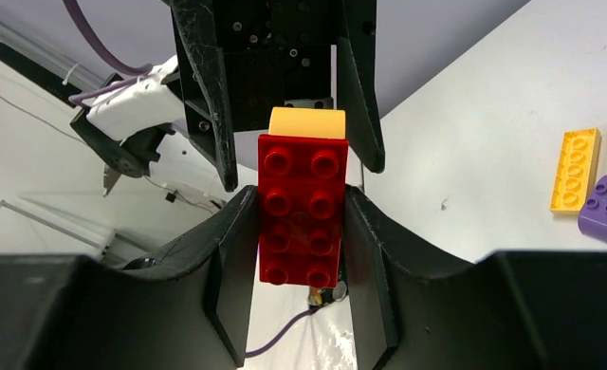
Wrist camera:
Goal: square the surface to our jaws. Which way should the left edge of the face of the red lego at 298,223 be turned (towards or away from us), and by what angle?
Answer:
0°.
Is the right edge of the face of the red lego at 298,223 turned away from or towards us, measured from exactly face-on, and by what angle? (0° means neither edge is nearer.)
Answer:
2° towards.
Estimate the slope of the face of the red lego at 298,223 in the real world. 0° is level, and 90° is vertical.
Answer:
80°.
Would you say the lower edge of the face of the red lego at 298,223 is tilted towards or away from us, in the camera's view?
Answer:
Away.
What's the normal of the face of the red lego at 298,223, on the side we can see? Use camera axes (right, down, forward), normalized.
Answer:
[-0.01, 0.43, -0.90]
